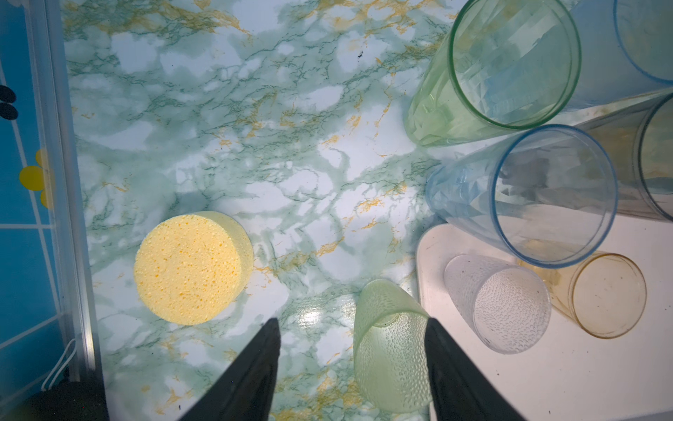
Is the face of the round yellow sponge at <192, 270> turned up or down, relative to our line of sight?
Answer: Down
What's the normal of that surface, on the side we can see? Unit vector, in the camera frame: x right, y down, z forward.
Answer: x=0.02, y=0.09, z=-1.00
